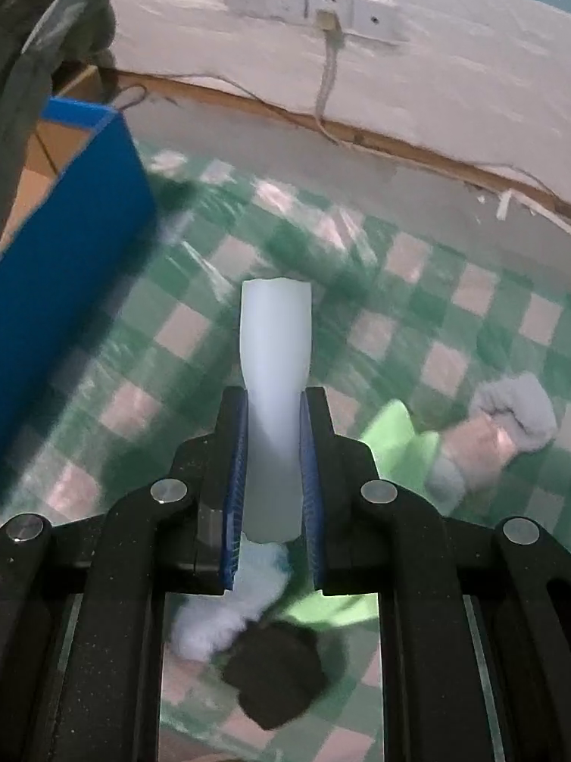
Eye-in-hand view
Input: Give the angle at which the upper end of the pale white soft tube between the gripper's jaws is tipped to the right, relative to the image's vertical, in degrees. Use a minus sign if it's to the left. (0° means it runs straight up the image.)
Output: 1
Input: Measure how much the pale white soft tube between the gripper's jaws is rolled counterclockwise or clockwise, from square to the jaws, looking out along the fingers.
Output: CW by 1 deg.
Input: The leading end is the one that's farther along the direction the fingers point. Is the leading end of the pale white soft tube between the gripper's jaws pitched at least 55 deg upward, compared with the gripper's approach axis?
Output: Yes.
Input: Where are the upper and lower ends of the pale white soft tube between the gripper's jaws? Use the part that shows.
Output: (278, 278) and (272, 543)
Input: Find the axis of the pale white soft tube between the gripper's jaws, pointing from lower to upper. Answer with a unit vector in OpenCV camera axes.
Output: [0.02, -1.00, -0.04]
